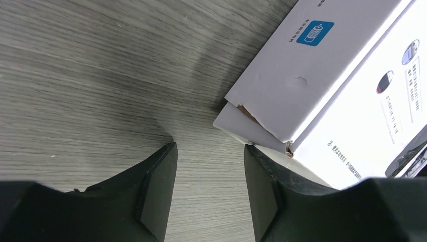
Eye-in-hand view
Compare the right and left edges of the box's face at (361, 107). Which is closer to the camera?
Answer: the left edge
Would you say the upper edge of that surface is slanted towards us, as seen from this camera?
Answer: yes
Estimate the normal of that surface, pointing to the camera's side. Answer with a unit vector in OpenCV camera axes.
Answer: x=0.47, y=0.45, z=-0.76
